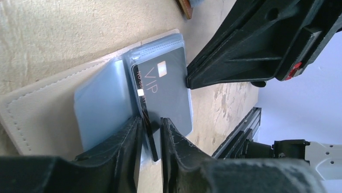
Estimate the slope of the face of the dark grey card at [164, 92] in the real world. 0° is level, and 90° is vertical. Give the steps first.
Normal (right, down, forward): x=0.66, y=0.16, z=-0.73
Up: x=0.84, y=0.11, z=-0.53
Result: 16°.
